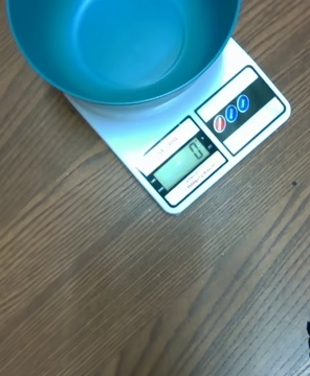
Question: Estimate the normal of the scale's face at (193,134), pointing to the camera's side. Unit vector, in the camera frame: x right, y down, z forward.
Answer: (0.01, 0.00, -1.00)

